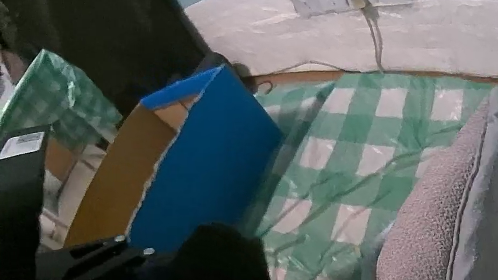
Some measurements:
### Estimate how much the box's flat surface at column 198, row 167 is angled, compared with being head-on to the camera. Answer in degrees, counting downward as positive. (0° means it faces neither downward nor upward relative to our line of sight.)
0

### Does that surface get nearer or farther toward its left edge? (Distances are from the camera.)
Nearer

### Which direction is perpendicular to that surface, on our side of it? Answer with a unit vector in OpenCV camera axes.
(0.70, -0.03, -0.72)

